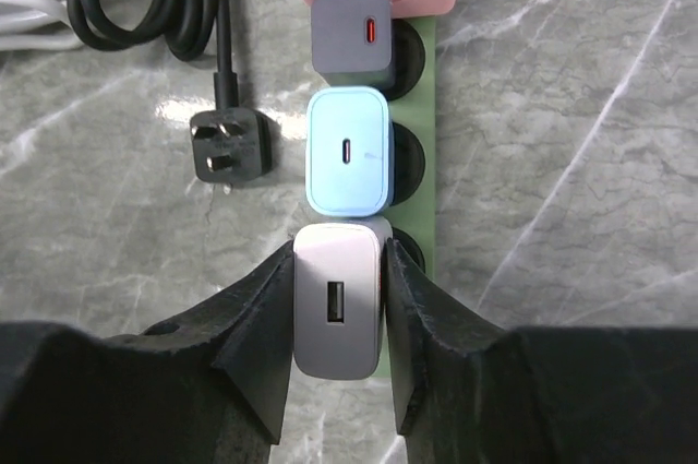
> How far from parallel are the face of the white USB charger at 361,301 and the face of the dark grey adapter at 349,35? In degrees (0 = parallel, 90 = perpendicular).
6 deg
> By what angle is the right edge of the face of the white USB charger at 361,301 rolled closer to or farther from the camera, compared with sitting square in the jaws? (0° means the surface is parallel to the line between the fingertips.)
closer to the camera by 5 deg
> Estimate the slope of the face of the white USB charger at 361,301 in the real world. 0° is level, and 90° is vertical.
3 deg
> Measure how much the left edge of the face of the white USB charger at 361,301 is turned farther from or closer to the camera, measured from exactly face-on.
farther from the camera by 5 deg
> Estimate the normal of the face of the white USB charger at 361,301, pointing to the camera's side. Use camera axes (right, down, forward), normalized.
x=-0.12, y=0.05, z=-0.99
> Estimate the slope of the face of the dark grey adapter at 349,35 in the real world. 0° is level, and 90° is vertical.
2 deg
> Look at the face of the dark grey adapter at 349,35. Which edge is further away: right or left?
the left edge
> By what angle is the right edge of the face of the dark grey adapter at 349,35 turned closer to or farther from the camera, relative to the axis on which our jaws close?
closer to the camera by 6 deg
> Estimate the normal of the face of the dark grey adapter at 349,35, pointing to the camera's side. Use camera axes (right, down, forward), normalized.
x=-0.14, y=0.14, z=-0.98
